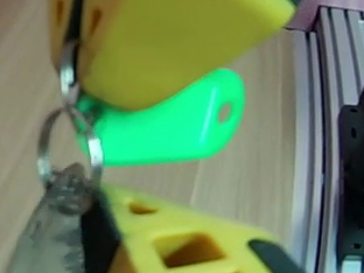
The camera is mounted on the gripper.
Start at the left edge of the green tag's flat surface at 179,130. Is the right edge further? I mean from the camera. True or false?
true
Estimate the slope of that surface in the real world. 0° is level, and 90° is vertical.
70°
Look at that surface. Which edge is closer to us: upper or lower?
upper
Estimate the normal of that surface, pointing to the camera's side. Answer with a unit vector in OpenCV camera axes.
[0.63, 0.38, -0.68]
